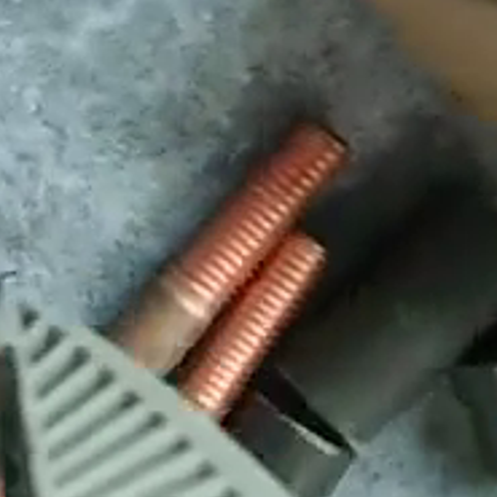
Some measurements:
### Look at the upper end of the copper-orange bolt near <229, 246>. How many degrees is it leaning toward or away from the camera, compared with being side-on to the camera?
0 degrees

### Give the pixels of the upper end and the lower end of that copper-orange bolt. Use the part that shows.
<330, 131> and <131, 357>

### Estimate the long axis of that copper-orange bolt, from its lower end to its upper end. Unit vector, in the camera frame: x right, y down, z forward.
x=0.65, y=-0.76, z=0.01

